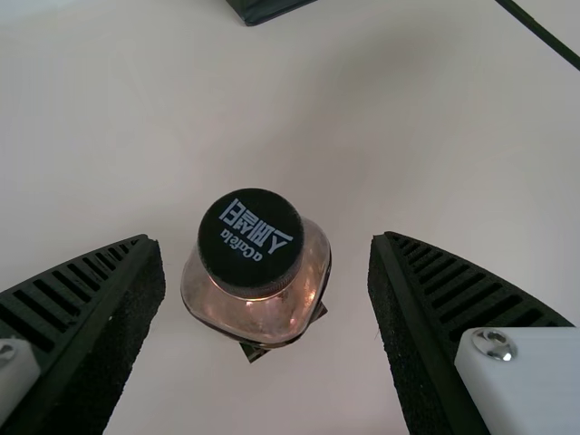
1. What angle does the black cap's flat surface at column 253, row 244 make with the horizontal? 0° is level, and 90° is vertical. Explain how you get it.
Normal (right, down, forward): x=0.04, y=-0.37, z=-0.93
Up: x=0.05, y=-0.35, z=-0.94
Result: 1°
